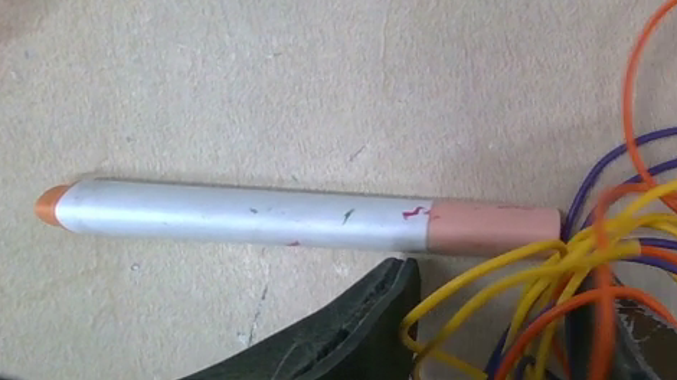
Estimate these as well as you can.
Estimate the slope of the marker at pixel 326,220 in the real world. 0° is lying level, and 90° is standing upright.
3°.
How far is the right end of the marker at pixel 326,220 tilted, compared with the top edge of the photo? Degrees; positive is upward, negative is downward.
-3
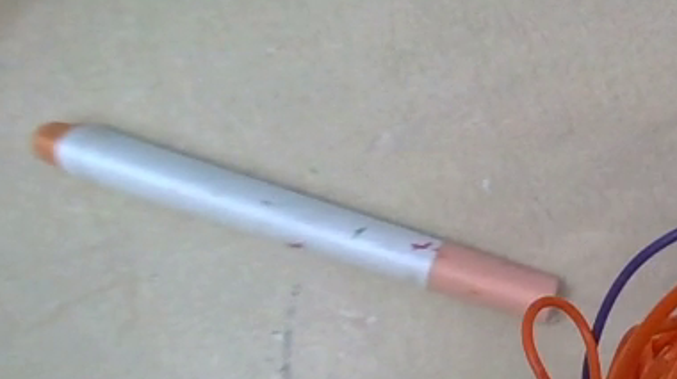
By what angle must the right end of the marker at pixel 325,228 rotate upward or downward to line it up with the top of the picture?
Turn it 18° up.
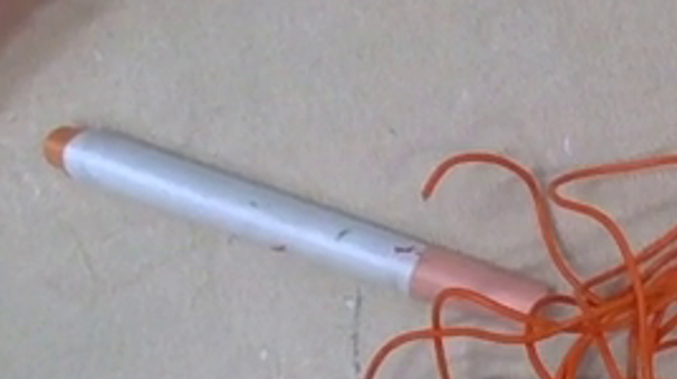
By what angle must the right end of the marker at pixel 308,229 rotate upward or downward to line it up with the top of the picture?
Turn it 18° up.
